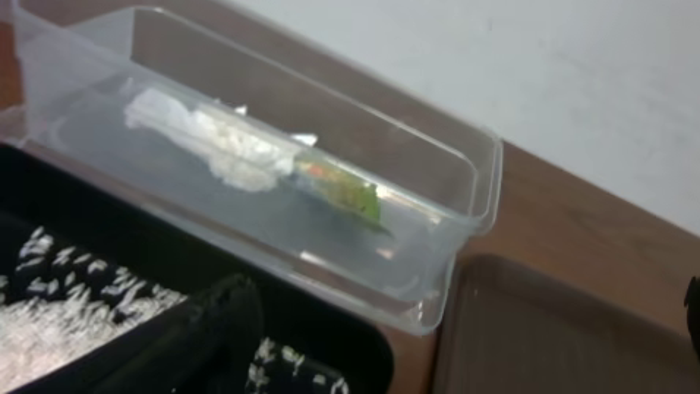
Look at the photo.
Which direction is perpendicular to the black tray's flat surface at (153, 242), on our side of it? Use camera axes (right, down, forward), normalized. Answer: (-0.28, 0.34, -0.90)
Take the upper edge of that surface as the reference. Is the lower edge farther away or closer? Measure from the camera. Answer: farther away
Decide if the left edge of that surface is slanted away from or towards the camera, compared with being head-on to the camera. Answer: away
